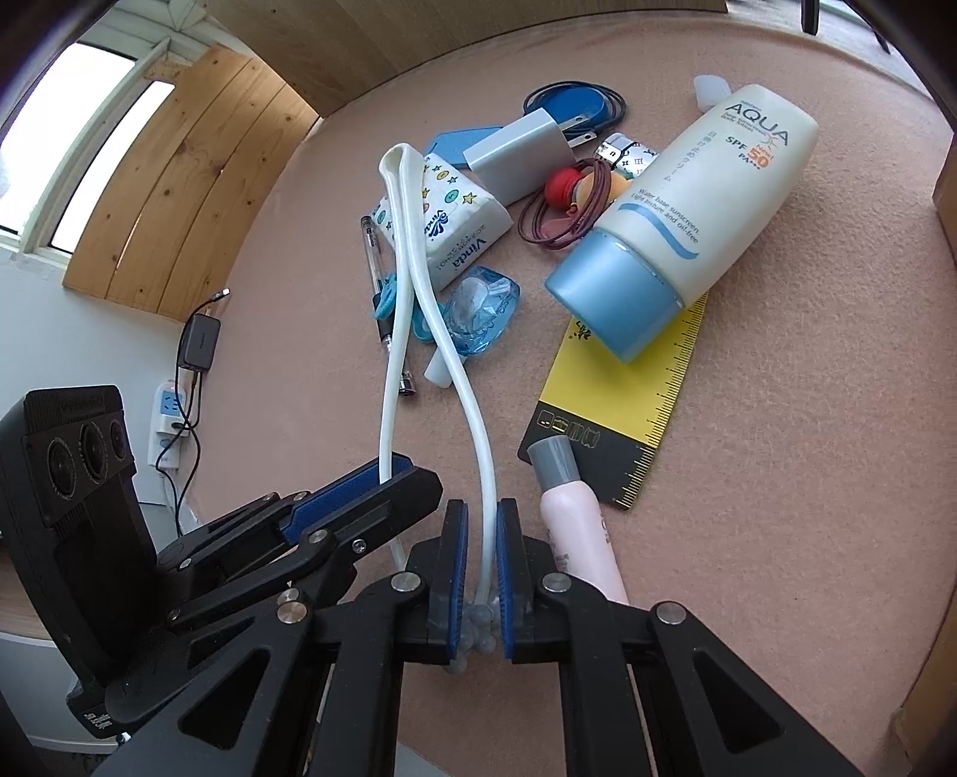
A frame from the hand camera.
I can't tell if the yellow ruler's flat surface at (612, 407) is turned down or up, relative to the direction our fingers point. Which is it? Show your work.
Normal (right, down, forward): x=-0.52, y=-0.24, z=-0.82
Fingers: x=0.00, y=-0.19, z=0.98
Result: up
